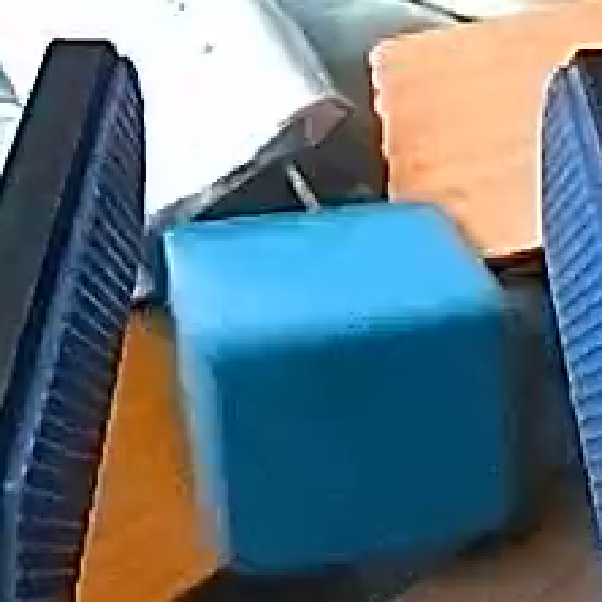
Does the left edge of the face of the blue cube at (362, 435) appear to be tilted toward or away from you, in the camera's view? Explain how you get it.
Normal (right, down, forward): (0.15, 0.59, -0.79)
Result: toward
